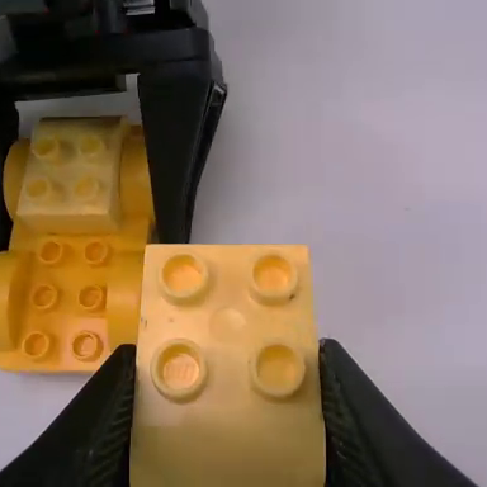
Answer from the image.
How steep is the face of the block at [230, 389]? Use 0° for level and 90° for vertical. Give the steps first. Normal (right, down, forward): x=0.05, y=-0.29, z=-0.95
Up: x=0.00, y=-0.32, z=-0.95
Result: 3 deg
